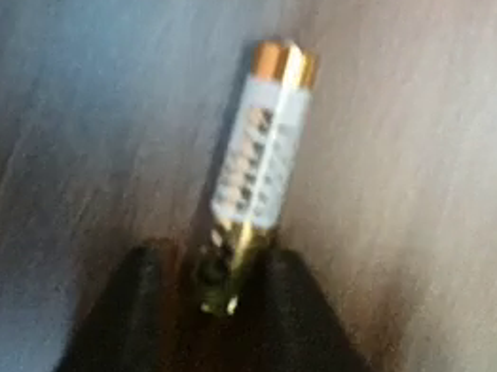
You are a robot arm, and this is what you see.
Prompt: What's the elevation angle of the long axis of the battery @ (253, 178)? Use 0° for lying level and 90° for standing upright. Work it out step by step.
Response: Ends: upper (292, 42); lower (210, 314)
Axis, lower to upper (right, down, forward): x=0.27, y=-0.94, z=-0.22
Up: x=0.00, y=0.18, z=-0.98
Result: 3 degrees

